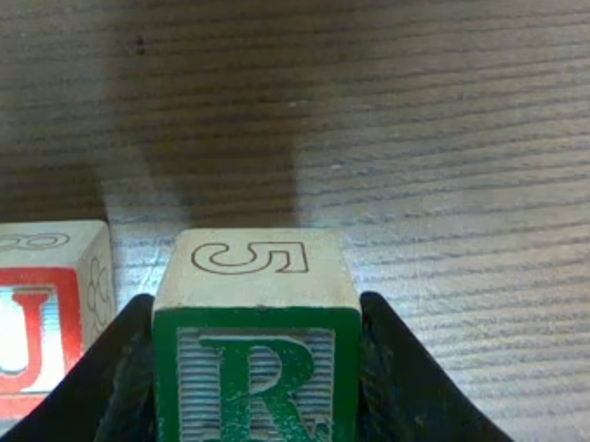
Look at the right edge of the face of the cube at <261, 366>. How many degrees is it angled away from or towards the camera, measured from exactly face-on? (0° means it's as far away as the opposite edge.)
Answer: 2 degrees away
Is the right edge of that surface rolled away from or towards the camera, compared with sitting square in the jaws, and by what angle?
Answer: 0 degrees
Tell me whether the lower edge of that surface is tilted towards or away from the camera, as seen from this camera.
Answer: Away
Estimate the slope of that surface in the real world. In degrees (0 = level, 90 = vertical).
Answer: 4 degrees
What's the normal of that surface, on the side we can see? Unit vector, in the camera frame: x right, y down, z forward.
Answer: x=0.09, y=0.22, z=-0.97
